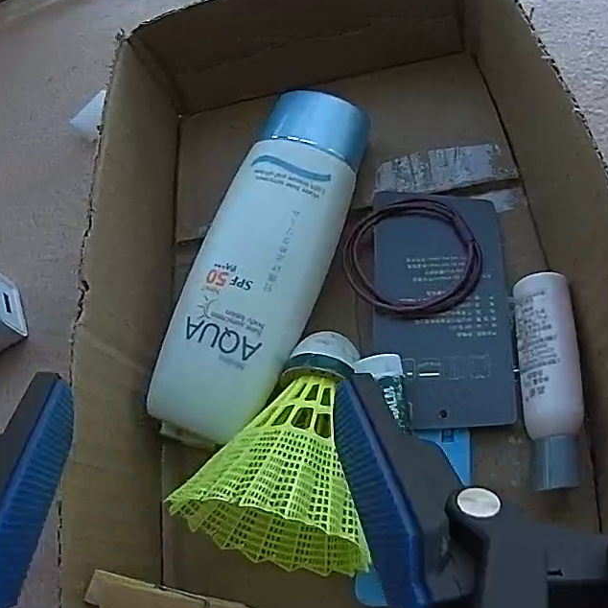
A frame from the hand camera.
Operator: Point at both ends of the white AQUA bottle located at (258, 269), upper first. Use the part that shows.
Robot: (328, 94) and (184, 443)
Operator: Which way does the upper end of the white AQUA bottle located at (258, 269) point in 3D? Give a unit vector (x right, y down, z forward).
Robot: (0.34, -0.89, 0.29)
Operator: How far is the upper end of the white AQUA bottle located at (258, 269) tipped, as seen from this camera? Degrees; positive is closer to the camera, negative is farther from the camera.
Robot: -20
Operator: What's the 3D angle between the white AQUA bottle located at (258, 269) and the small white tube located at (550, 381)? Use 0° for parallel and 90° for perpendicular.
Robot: 21 deg
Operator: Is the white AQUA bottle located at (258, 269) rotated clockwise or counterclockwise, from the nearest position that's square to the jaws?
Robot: clockwise
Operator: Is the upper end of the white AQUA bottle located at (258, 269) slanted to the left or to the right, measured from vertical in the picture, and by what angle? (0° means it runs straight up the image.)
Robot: 22 deg to the right
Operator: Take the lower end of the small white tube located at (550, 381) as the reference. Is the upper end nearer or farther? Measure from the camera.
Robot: farther
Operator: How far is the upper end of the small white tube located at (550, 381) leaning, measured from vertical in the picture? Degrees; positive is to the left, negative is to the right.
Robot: 6
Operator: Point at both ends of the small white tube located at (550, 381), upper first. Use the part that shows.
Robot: (535, 273) and (558, 489)
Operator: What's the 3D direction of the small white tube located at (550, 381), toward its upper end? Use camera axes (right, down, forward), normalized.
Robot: (-0.01, -0.93, 0.37)
